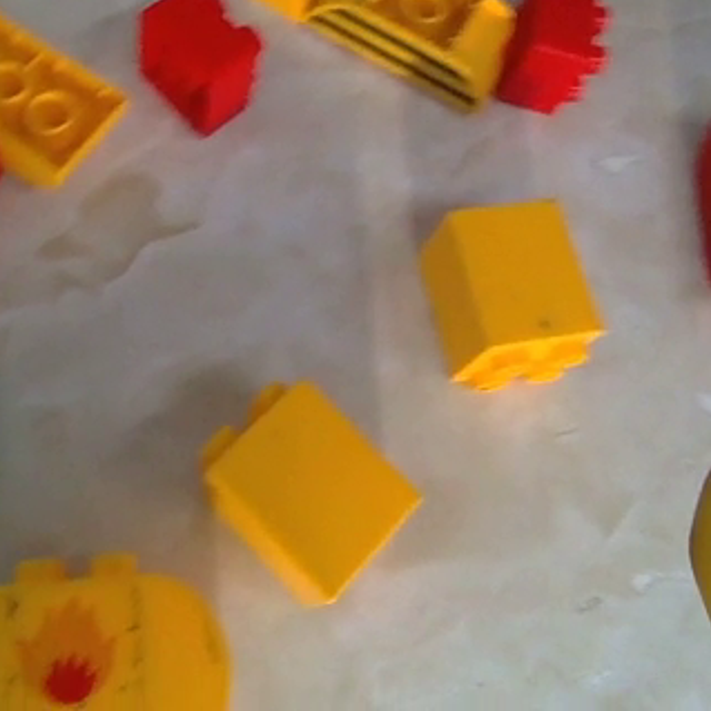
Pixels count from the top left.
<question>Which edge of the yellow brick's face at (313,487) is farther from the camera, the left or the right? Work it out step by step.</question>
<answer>Normal (right, down, forward): [0.20, -0.28, -0.94]
Result: right</answer>
